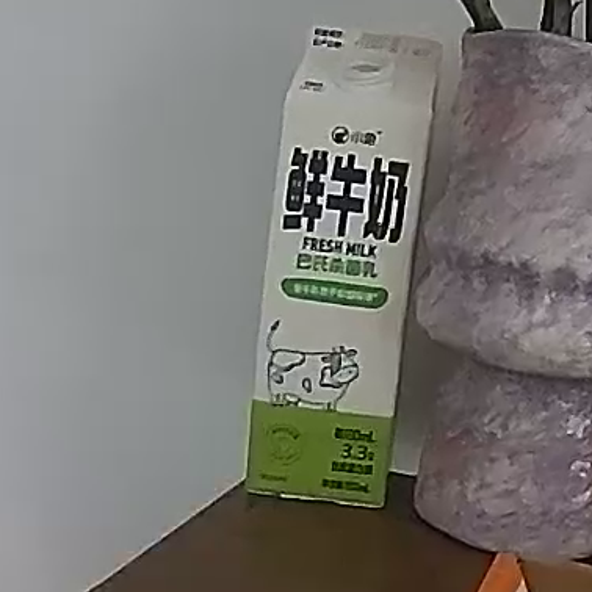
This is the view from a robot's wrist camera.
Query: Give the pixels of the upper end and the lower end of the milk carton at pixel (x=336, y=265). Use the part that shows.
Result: (x=366, y=31) and (x=316, y=501)
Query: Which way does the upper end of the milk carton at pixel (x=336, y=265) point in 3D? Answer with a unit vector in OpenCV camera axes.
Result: (0.09, -0.98, -0.16)
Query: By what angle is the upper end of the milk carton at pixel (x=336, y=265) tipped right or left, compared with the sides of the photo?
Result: right by 6°
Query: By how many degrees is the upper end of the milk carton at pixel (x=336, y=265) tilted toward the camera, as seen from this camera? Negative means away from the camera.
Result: 8
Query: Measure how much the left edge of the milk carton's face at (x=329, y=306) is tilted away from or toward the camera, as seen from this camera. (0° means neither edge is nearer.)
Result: away by 7°
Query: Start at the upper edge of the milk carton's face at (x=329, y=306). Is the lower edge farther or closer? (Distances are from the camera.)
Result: farther
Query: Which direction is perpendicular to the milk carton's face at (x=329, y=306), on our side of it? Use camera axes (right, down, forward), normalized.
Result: (-0.15, 0.15, -0.98)
